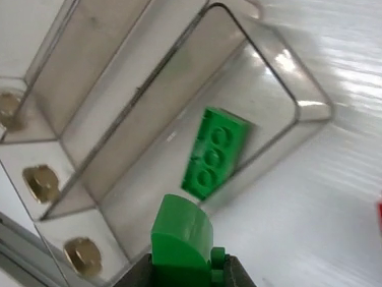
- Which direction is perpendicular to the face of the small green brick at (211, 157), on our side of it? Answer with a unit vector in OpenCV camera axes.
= (-0.51, 0.07, -0.85)
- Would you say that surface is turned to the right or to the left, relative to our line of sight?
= Left
